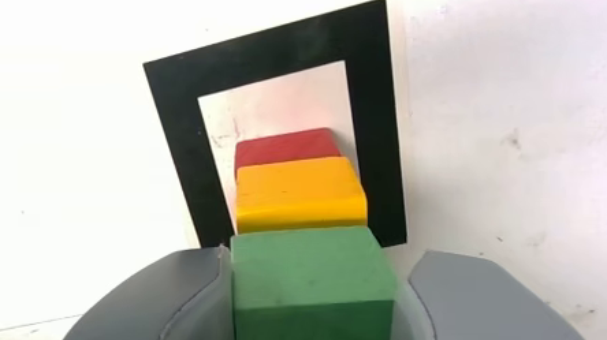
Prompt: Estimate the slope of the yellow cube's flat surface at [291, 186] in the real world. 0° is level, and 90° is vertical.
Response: 90°

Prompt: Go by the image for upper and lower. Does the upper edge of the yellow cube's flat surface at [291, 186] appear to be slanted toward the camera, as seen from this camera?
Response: no

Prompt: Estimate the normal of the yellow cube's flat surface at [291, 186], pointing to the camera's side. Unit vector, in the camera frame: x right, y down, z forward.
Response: [-0.07, -0.94, -0.33]

